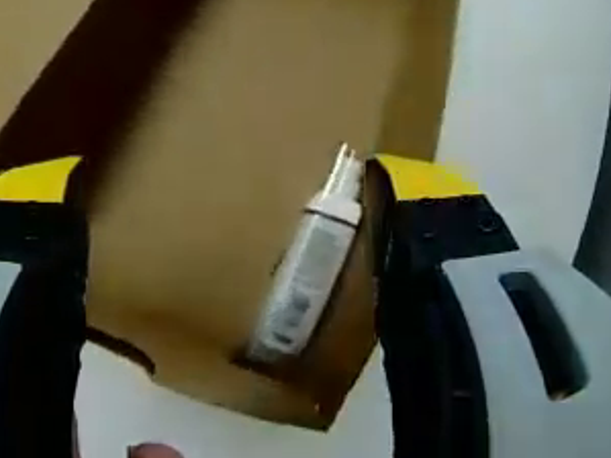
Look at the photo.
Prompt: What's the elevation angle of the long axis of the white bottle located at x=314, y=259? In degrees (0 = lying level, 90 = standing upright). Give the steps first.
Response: Ends: upper x=354, y=148; lower x=265, y=364
Axis, lower to upper (right, down, forward): x=0.34, y=-0.92, z=0.21
Up: x=0.20, y=-0.10, z=-0.98
Result: 3 degrees.

